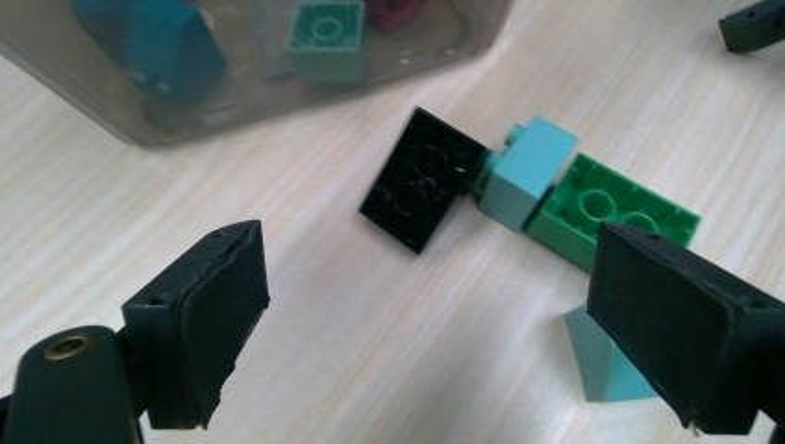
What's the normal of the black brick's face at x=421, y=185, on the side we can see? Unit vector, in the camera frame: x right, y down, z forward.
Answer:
x=-0.32, y=0.11, z=-0.94
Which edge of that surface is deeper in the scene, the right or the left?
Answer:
the left edge
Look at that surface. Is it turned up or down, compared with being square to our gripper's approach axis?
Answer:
up
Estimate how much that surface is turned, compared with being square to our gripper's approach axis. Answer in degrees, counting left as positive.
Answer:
19
